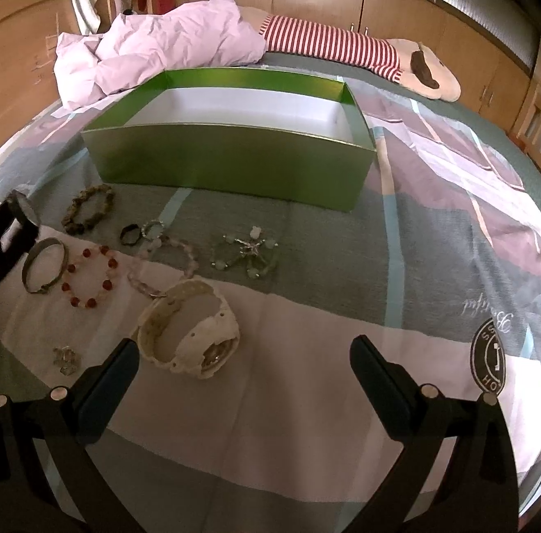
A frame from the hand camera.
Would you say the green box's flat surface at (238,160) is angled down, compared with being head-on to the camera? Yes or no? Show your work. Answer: Normal (right, down, forward): [-0.14, 0.84, -0.52]
Result: yes
